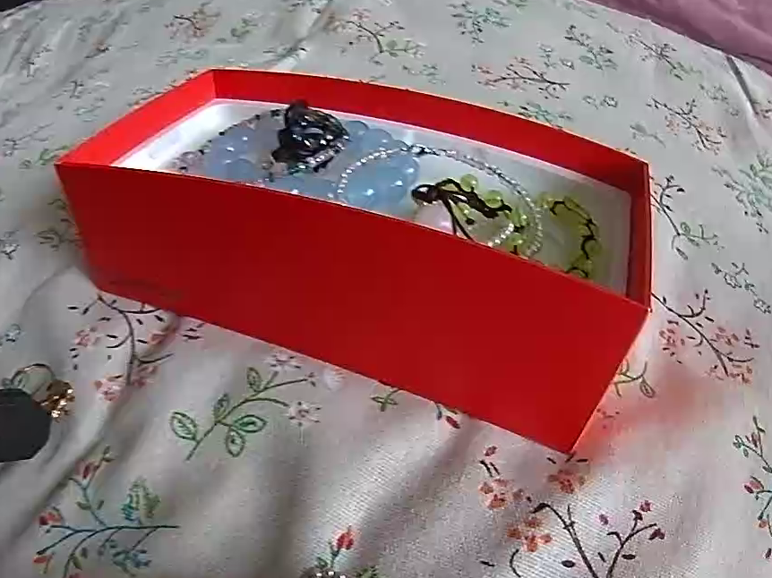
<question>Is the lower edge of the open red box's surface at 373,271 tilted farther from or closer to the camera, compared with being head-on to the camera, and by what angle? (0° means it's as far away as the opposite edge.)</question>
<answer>farther by 36°</answer>
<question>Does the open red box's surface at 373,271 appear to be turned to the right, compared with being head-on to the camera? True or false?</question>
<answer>false</answer>
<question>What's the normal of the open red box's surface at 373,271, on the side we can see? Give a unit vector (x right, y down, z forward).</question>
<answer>x=-0.37, y=0.56, z=-0.74</answer>
